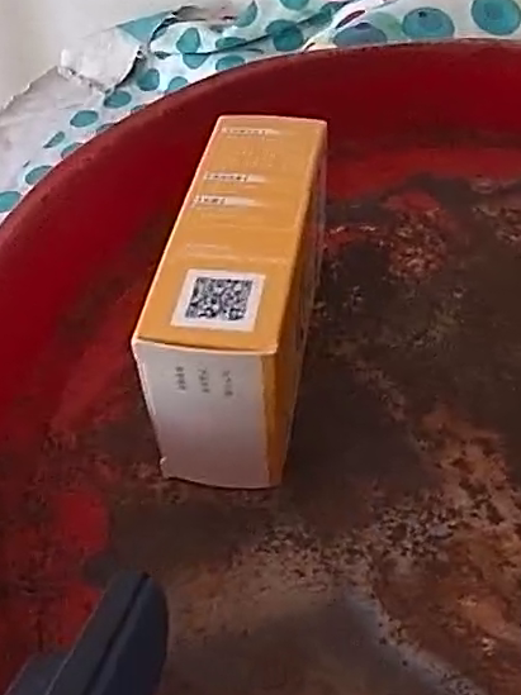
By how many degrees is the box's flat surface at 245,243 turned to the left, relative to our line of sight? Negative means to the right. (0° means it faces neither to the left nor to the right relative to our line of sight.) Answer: 6
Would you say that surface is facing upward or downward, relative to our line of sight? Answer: up
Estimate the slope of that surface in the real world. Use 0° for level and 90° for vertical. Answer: 0 degrees
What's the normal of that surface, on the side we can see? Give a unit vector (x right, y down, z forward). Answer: x=-0.06, y=-0.66, z=-0.75
